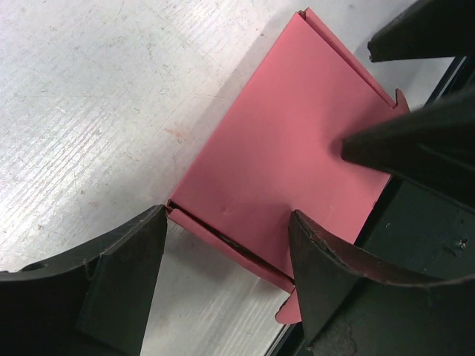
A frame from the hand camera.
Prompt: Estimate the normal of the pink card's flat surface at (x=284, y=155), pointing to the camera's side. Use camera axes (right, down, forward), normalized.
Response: (0.27, 0.00, -0.96)

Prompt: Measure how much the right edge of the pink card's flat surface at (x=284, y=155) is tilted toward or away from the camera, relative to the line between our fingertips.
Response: 16 deg away

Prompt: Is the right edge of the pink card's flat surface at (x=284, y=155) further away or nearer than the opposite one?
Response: further away

